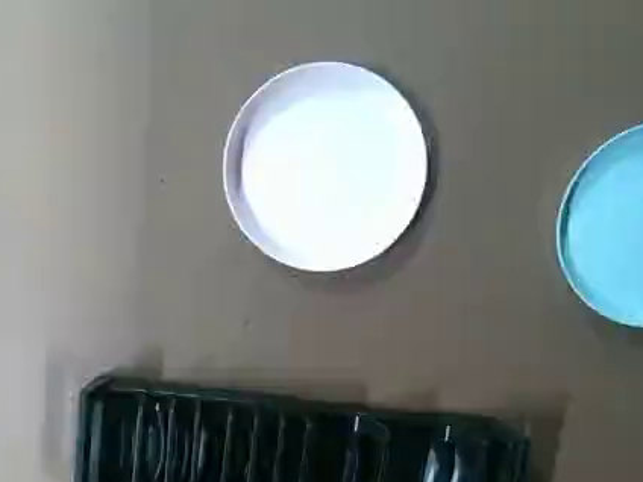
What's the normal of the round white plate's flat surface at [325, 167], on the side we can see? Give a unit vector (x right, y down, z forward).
[0.12, -0.05, -0.99]
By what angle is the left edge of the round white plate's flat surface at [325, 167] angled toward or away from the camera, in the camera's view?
toward by 7 degrees
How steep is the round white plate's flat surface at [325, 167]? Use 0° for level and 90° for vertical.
1 degree
